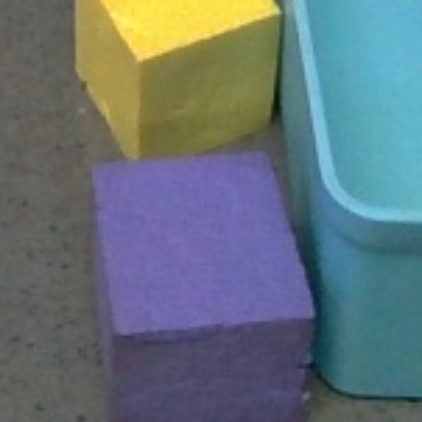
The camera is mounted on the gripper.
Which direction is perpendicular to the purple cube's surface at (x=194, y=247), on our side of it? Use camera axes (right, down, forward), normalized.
[0.07, -0.60, -0.80]
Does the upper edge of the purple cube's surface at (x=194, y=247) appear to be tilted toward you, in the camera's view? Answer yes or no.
no
